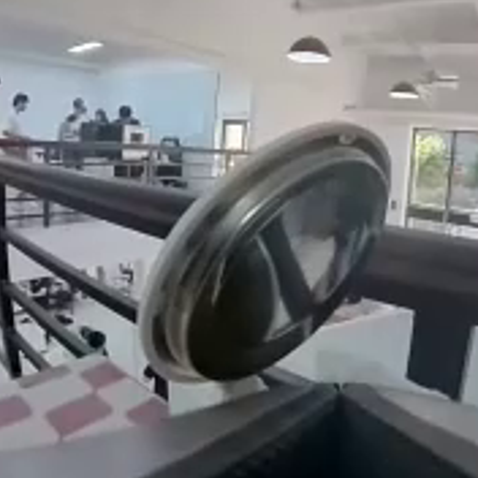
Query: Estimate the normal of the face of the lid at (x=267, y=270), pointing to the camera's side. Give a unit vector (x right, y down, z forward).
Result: (0.58, 0.55, -0.61)
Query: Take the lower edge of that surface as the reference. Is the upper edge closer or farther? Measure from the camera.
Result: closer
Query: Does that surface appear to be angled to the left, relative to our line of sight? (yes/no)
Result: no
